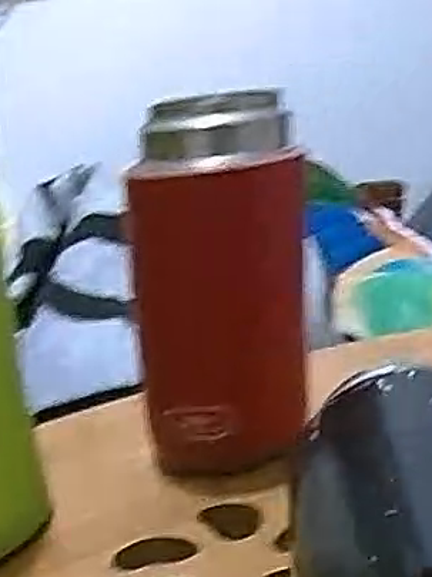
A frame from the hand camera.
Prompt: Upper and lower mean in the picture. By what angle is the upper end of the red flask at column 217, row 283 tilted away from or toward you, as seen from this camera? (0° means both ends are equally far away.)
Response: toward by 13 degrees

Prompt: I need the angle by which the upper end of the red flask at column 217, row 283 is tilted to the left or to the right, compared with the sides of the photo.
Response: left by 1 degree

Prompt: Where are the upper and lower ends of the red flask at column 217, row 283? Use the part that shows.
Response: column 219, row 92 and column 229, row 476

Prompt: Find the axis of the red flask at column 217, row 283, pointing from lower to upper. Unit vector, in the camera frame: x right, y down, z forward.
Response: x=-0.07, y=-0.97, z=-0.22

